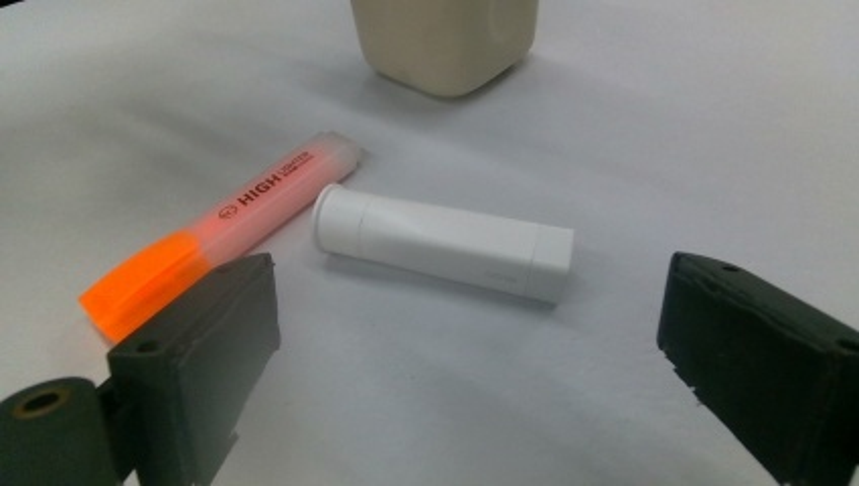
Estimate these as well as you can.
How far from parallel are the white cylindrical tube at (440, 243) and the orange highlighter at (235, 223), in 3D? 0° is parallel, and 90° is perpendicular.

68 deg.

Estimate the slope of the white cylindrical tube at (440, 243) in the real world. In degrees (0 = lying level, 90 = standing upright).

4 deg.

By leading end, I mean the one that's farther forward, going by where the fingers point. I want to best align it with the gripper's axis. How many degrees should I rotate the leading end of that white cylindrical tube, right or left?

Turn it 74 deg right.

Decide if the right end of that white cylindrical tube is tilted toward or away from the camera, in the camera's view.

Toward.

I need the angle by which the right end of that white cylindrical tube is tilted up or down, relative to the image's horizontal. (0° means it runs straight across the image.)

13 deg down.

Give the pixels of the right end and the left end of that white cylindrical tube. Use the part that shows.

(569, 272) and (313, 214)

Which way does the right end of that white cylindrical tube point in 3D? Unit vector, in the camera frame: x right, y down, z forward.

[0.95, 0.22, -0.21]

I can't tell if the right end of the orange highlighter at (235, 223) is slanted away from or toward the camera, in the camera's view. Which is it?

Away.

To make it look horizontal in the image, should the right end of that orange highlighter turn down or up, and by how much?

Turn it 35 deg down.

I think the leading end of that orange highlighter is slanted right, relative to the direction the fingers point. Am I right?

Yes.

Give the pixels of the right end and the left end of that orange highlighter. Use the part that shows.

(354, 140) and (92, 323)

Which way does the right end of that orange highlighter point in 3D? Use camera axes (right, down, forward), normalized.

[0.64, -0.61, 0.47]

